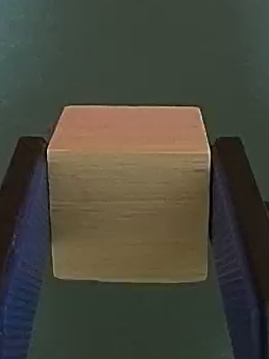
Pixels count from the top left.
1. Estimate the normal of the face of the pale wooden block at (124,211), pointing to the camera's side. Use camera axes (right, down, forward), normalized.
x=-0.02, y=0.50, z=-0.87
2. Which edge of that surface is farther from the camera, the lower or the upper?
lower
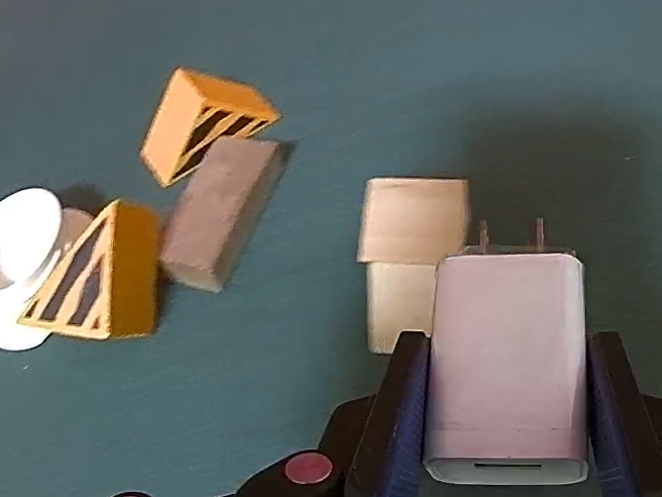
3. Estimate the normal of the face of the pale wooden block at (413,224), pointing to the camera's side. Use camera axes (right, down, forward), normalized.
x=-0.25, y=-0.38, z=-0.89
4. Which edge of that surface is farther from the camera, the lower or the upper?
upper
